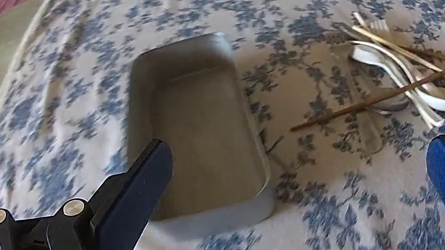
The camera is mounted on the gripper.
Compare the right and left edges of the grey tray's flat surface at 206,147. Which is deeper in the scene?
left

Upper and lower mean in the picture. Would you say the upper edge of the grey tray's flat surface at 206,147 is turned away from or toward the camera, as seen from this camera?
away

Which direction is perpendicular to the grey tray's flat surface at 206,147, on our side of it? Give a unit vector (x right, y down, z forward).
(-0.23, -0.55, -0.80)

